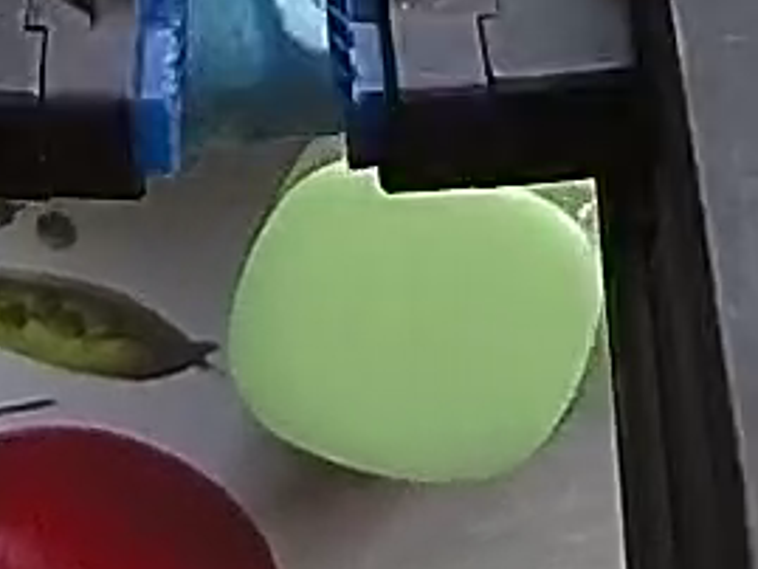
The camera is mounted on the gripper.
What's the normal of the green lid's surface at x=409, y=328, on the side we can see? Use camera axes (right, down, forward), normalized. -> (-0.16, 0.20, -0.97)
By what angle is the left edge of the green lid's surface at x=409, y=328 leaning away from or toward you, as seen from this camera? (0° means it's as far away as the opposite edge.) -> 9° away from me
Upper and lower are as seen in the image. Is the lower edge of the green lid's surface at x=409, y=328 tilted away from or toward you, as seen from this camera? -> away from me
